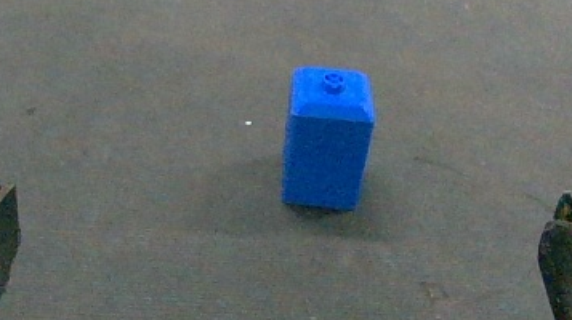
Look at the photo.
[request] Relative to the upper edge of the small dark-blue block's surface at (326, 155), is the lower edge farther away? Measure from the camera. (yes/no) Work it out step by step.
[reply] Normal (right, down, forward): [-0.01, 0.66, -0.75]
Result: yes
